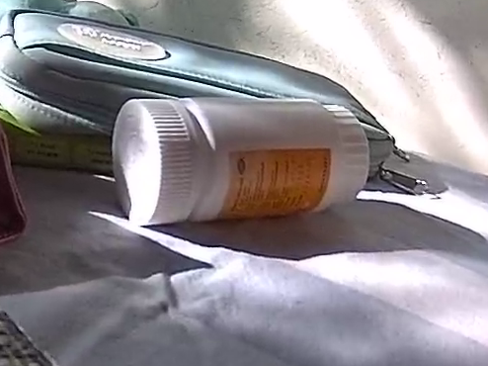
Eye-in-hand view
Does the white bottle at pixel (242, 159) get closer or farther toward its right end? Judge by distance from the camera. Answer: farther
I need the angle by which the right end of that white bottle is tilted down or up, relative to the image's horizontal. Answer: 4° up
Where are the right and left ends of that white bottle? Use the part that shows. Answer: (369, 152) and (114, 170)
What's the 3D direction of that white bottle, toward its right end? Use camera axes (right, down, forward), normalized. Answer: [0.87, -0.08, 0.49]
